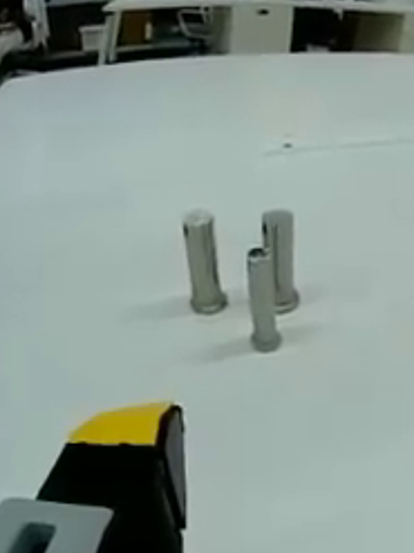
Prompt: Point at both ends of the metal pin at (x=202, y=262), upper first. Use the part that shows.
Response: (x=197, y=211) and (x=209, y=314)

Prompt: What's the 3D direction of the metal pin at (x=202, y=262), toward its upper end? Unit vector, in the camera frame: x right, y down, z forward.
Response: [-0.09, -0.81, -0.58]

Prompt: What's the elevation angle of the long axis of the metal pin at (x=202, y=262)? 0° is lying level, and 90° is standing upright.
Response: 89 degrees

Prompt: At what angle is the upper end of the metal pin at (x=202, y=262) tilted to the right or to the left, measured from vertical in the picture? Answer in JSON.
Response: {"direction": "left", "degrees": 6}

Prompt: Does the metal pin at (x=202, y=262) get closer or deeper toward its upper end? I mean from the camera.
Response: closer

